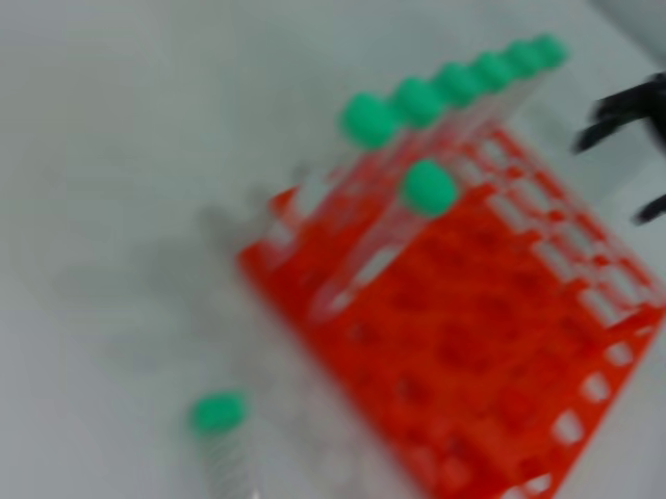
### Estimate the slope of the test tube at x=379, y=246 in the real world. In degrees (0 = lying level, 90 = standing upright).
88°

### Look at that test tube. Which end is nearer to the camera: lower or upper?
Upper

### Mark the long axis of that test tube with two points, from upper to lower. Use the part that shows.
x=446, y=171 and x=313, y=320

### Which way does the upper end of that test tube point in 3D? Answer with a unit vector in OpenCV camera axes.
(0.43, -0.55, -0.72)

